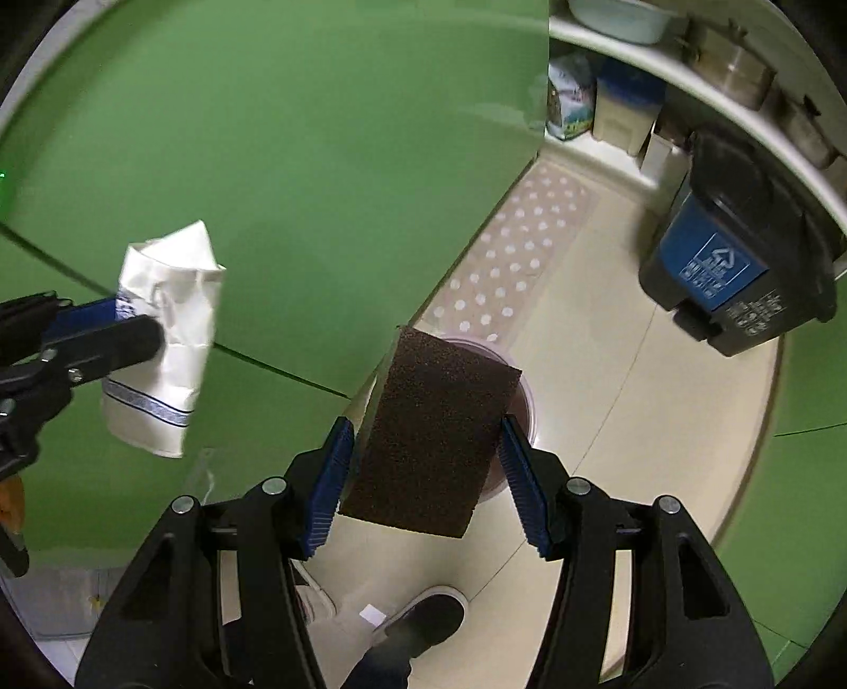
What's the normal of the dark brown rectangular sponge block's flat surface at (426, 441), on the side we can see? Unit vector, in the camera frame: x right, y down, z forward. (0.23, -0.05, -0.97)
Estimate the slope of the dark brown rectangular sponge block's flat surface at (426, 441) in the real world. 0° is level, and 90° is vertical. 28°
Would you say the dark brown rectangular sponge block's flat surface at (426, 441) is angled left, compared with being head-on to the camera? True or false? false
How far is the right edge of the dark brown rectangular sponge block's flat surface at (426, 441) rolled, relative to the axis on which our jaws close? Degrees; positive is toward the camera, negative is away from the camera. -13
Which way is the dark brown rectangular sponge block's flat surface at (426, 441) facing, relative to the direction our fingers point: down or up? up
